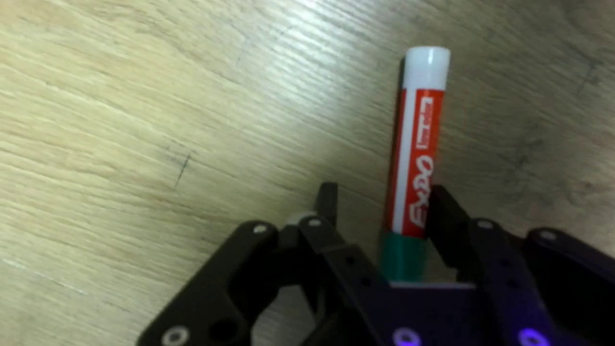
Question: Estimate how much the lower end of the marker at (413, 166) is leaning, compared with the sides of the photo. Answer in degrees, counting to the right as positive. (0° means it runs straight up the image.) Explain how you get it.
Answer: Ends: lower (398, 281); upper (428, 46)
Result: -7

